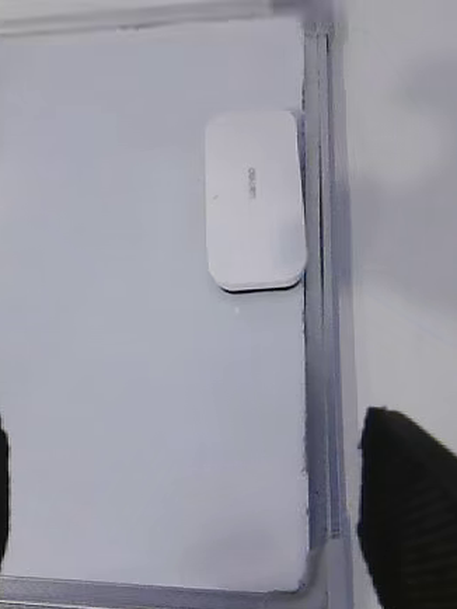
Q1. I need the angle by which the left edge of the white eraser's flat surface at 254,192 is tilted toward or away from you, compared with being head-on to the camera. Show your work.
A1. Normal (right, down, forward): x=-0.08, y=-0.42, z=-0.91
Result: Away from me by 3 degrees.

